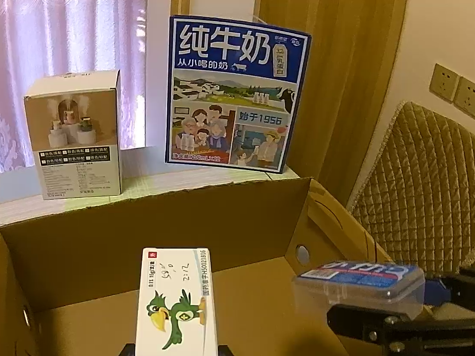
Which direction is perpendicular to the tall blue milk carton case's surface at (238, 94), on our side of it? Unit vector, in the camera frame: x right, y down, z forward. x=0.08, y=0.51, z=-0.86
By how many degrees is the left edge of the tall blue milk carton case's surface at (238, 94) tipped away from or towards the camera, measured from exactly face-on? towards the camera by 6 degrees
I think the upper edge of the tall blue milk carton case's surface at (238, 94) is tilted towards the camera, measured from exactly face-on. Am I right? yes
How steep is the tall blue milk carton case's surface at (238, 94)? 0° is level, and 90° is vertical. 89 degrees
